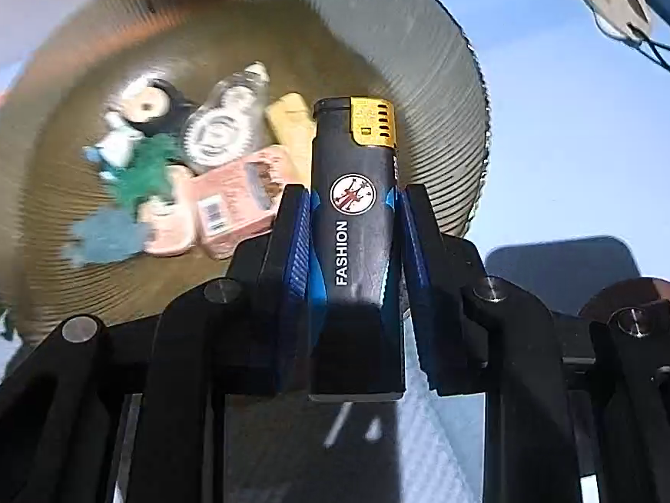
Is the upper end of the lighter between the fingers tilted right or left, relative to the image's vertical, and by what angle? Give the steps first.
Ends: upper (354, 98); lower (354, 401)
Result: 0 deg
